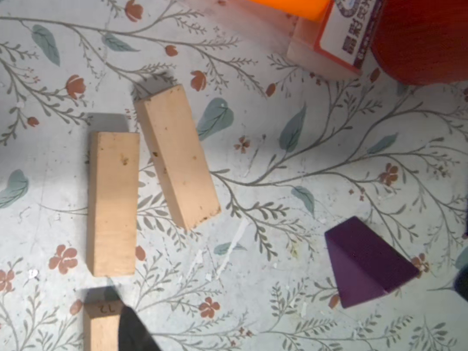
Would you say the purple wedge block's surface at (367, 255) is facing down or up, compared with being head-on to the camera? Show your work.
Normal (right, down, forward): [0.30, -0.58, -0.76]
Result: up
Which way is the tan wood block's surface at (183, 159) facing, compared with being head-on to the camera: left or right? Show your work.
Normal (right, down, forward): [0.66, 0.13, -0.74]
Result: right
